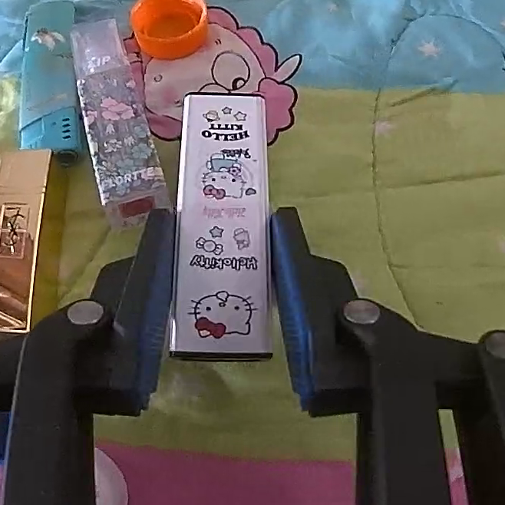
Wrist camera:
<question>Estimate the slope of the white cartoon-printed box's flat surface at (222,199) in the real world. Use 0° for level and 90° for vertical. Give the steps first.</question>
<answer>Normal (right, down, forward): x=-0.04, y=-0.25, z=-0.97
Up: x=-0.02, y=-0.33, z=-0.94
Result: 5°</answer>
